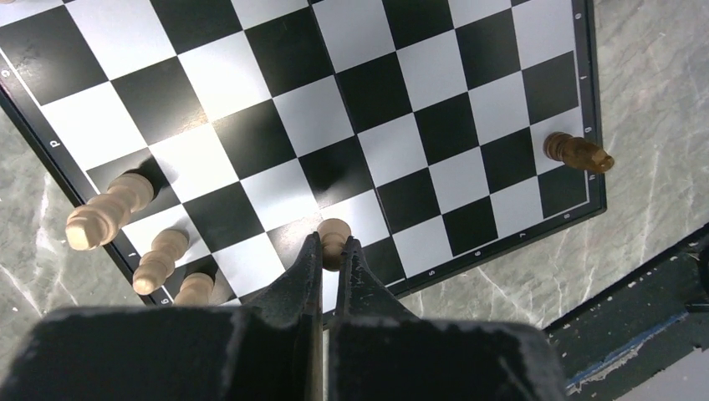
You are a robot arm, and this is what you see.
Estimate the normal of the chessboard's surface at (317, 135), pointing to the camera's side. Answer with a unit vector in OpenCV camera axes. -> [0.19, 0.34, -0.92]
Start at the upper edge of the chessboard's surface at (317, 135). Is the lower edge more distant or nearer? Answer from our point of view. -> More distant
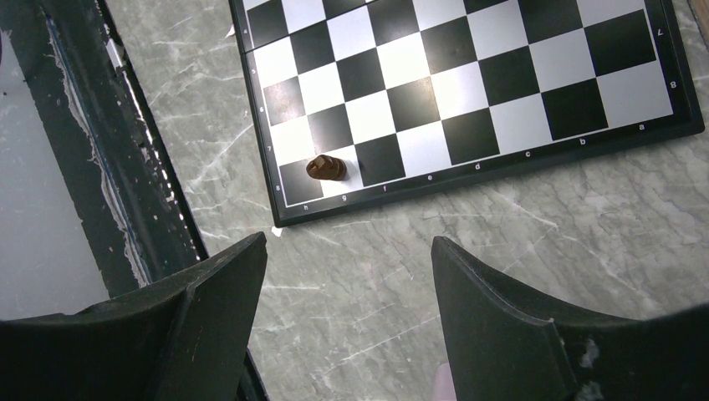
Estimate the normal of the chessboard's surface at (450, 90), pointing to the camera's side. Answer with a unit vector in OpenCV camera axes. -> [-0.31, 0.03, -0.95]
